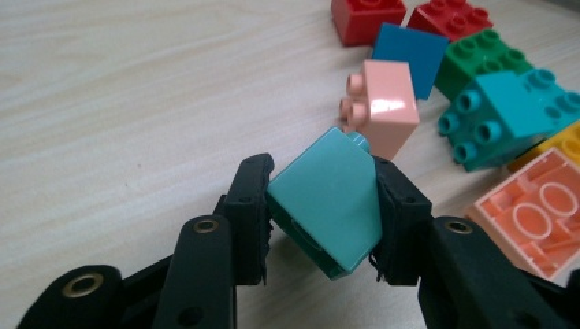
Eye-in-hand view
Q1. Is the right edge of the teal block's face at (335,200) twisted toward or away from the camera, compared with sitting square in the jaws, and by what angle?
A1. Away from the camera by 3°.

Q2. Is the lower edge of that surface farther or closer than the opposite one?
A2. Closer.

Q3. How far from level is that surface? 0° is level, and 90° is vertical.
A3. 2°.

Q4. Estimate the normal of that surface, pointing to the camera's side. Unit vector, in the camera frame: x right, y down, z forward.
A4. x=0.05, y=-0.43, z=-0.90

